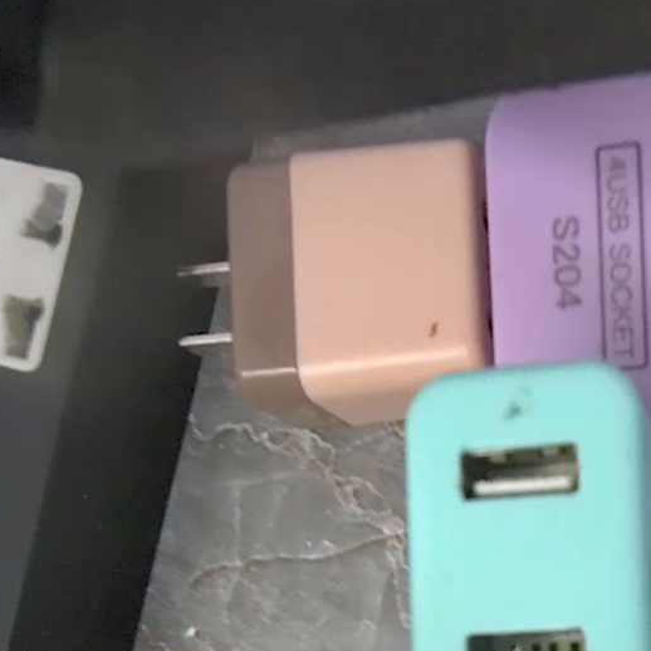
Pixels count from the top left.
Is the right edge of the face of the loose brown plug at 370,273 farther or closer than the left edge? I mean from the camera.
closer
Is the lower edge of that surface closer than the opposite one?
yep
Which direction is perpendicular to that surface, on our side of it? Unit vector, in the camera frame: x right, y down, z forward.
(-0.32, -0.34, -0.88)
